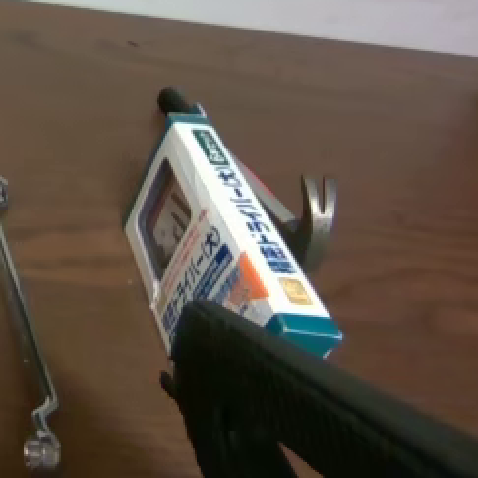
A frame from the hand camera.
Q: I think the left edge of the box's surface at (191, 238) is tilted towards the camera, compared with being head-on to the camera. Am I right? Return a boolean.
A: False
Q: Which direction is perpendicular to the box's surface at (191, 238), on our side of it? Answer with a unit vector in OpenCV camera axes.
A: (-0.86, -0.07, -0.51)
